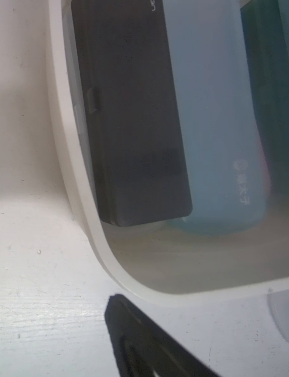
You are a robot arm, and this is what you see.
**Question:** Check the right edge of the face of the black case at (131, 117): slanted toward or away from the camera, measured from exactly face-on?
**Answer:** away from the camera

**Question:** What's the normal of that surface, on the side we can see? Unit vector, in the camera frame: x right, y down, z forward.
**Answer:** x=0.62, y=-0.03, z=-0.78

